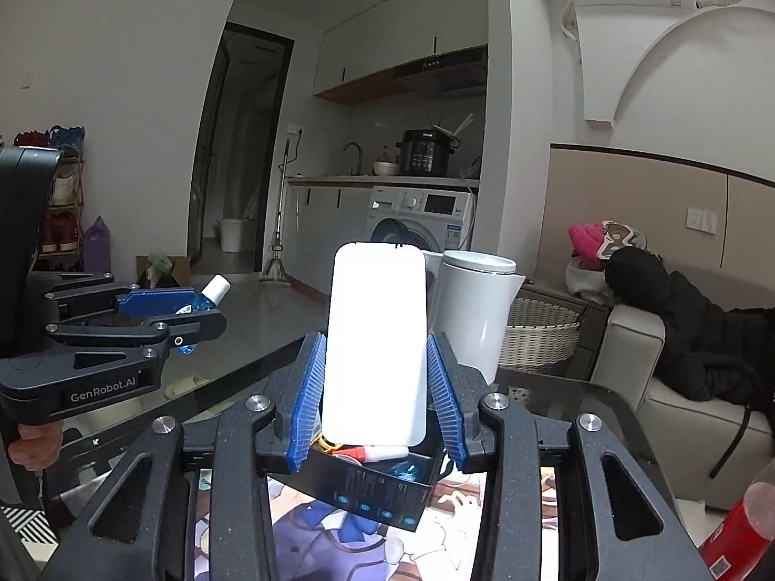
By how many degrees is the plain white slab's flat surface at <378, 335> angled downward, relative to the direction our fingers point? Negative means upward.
-41
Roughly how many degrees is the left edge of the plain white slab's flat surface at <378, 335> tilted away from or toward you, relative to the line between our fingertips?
Toward me by 1°
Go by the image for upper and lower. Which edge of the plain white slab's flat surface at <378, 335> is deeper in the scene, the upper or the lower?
The upper edge
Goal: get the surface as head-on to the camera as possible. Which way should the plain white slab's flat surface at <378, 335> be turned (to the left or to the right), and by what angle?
Turn it to the left by 2°
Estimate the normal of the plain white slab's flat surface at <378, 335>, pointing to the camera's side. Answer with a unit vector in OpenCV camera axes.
(0.05, -0.36, -0.93)
